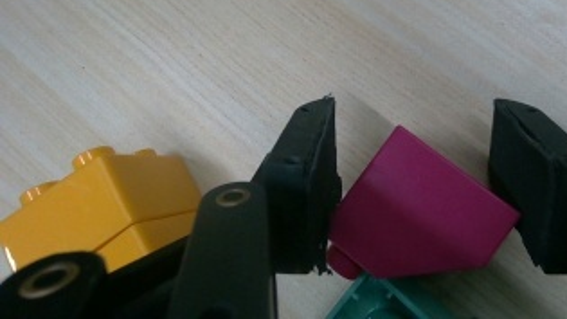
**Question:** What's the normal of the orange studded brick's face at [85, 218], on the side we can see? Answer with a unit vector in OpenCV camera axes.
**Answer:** x=-0.36, y=-0.02, z=-0.93

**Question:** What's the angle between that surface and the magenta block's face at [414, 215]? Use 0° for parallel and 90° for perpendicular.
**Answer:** 5°

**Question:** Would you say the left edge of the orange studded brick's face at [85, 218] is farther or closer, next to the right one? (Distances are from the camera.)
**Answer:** farther

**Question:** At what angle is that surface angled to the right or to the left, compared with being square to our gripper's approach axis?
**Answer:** left by 9°

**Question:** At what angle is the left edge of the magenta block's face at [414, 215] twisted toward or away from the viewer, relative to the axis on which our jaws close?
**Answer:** away by 6°

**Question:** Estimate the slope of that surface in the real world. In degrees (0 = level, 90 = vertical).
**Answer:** 4°

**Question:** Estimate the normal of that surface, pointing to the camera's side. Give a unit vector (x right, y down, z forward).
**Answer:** x=-0.33, y=0.06, z=-0.94

